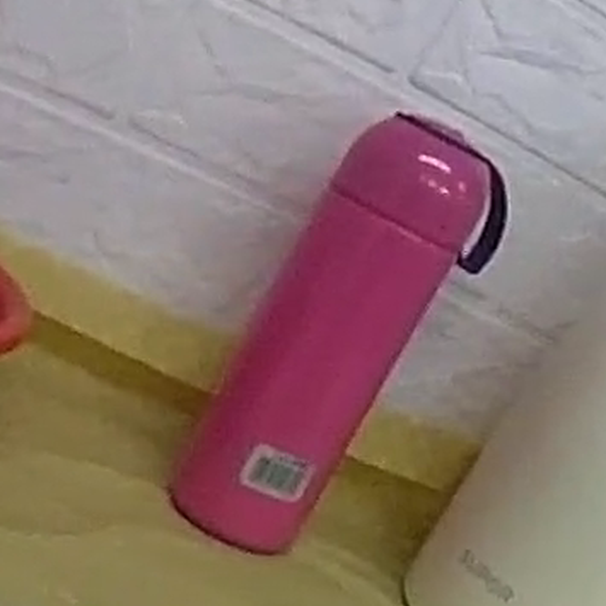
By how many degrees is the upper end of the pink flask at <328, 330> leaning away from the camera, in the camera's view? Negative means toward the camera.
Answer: -8
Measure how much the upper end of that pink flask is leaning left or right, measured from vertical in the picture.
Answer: right by 29 degrees
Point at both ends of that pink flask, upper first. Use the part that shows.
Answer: <445, 128> and <216, 537>
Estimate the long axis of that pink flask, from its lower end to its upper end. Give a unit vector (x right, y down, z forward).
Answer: (0.47, -0.87, -0.13)
